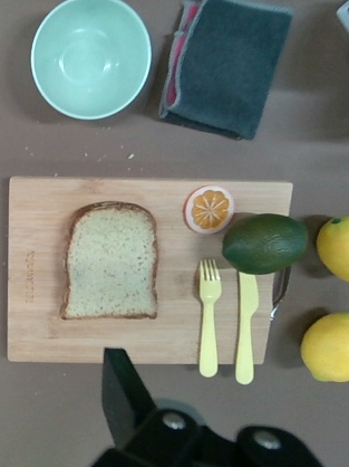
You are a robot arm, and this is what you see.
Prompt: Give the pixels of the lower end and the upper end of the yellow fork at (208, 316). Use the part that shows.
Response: (207, 376) and (209, 259)

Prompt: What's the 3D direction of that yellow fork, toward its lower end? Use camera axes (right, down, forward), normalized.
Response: x=0.00, y=0.93, z=0.36

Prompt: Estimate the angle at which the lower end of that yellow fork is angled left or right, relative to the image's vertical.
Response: left by 1°

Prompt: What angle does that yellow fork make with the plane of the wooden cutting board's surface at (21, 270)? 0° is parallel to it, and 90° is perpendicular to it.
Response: 3°

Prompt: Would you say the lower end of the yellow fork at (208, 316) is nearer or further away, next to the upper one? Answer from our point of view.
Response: further away

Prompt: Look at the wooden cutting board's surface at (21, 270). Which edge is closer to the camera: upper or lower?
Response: upper

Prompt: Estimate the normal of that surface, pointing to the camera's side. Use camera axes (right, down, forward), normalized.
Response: x=0.33, y=0.30, z=-0.90

